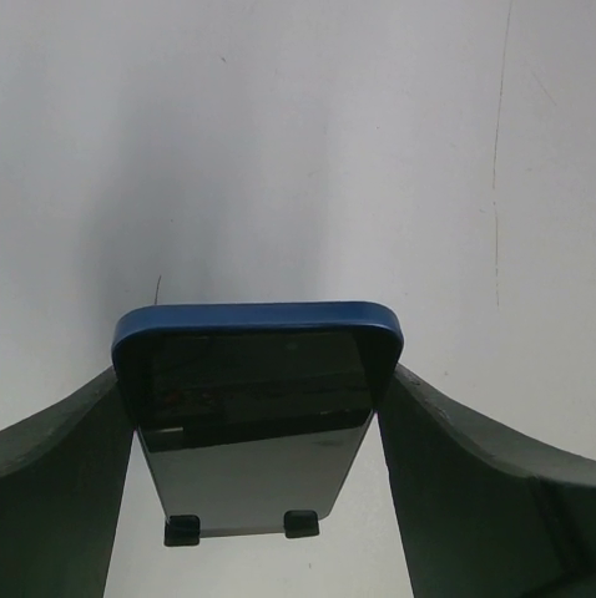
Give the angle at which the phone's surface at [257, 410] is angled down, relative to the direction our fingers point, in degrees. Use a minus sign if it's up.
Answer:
-2
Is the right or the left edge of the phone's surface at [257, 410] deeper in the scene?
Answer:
Right.
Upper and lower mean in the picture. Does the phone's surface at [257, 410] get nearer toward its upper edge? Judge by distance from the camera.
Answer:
Yes.
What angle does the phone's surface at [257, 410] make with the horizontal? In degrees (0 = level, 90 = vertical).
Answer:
50 deg.
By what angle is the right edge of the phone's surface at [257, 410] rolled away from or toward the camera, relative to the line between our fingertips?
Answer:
5 deg away.
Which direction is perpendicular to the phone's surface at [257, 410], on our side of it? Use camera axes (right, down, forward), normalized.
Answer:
[0.14, 0.74, -0.66]
